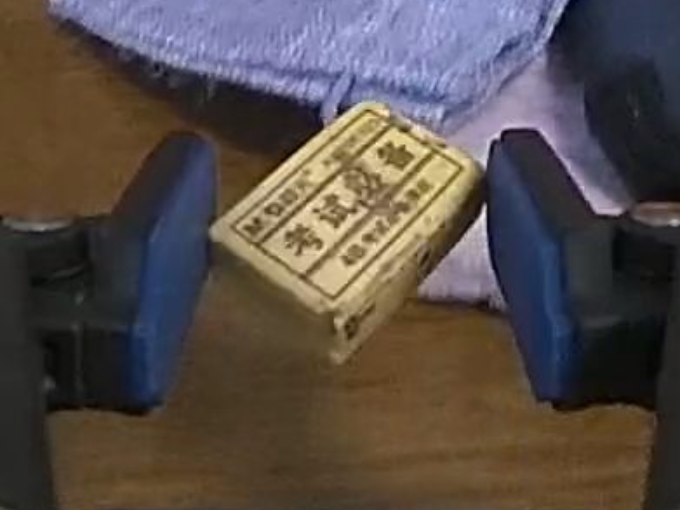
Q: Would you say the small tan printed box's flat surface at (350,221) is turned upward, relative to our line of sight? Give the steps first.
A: Normal (right, down, forward): [0.05, -0.59, -0.81]
Result: Yes.
